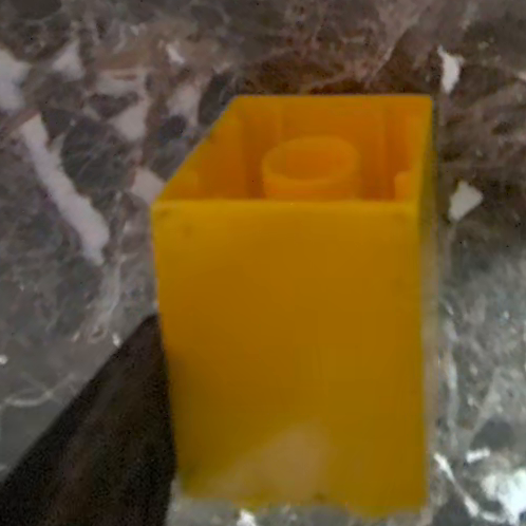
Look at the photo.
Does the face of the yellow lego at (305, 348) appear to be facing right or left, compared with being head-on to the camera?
left
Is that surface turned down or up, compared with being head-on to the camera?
down
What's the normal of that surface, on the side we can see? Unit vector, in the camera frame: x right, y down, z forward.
x=-0.25, y=0.52, z=-0.82
